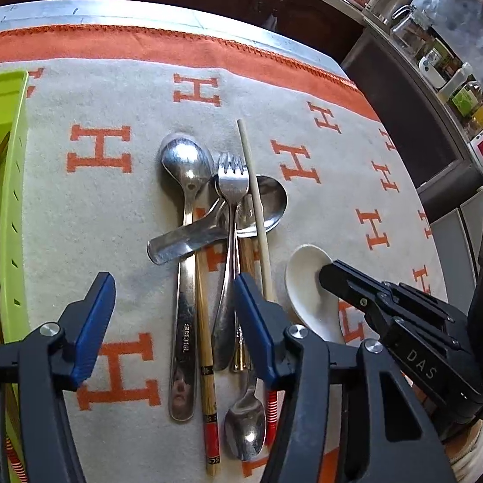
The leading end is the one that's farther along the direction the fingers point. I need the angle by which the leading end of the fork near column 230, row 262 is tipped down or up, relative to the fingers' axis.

53° up

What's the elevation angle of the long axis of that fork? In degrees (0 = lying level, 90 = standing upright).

6°

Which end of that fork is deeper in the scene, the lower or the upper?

the upper end

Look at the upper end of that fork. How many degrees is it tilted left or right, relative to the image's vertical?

4° right

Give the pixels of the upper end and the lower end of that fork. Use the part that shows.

column 233, row 152 and column 219, row 370

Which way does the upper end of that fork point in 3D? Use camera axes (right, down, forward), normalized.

(0.03, -0.96, 0.29)

